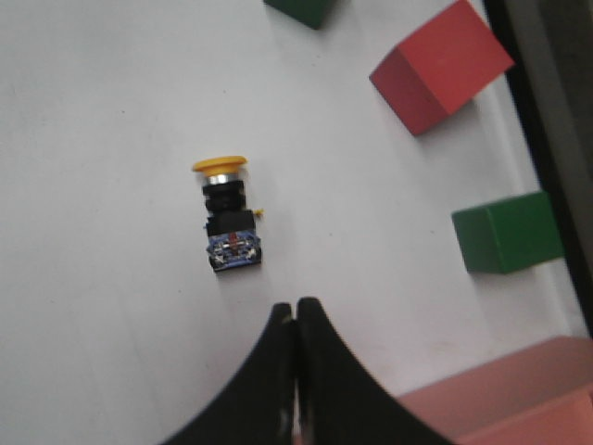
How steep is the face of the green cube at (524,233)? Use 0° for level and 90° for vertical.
3 deg
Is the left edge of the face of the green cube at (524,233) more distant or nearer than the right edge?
Nearer
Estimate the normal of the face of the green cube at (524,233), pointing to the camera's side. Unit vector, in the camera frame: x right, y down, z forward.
x=0.11, y=-0.03, z=-0.99
